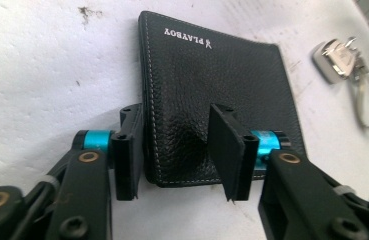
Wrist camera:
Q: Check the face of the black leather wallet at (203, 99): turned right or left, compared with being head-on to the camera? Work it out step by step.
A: Normal (right, down, forward): x=0.50, y=-0.27, z=-0.82
Result: right
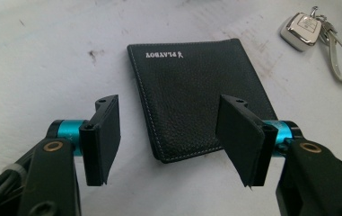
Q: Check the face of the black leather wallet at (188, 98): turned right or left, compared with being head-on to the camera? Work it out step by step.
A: Normal (right, down, forward): x=0.33, y=-0.34, z=-0.88
Result: right
